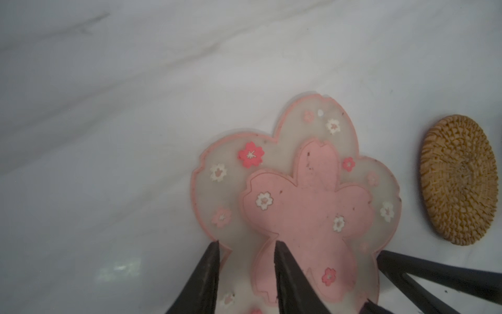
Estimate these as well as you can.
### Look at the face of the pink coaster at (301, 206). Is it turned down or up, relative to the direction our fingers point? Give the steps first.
Normal (right, down, forward): x=0.28, y=-0.04, z=-0.96
Fingers: x=-0.01, y=-0.47, z=0.88
Result: up

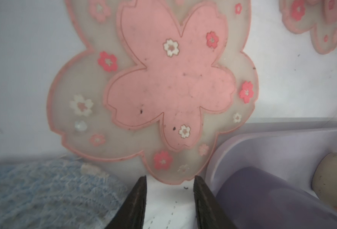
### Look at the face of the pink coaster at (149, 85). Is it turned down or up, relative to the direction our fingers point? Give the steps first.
Normal (right, down, forward): x=0.34, y=0.24, z=-0.91
Fingers: x=0.02, y=-0.47, z=0.88
Result: up

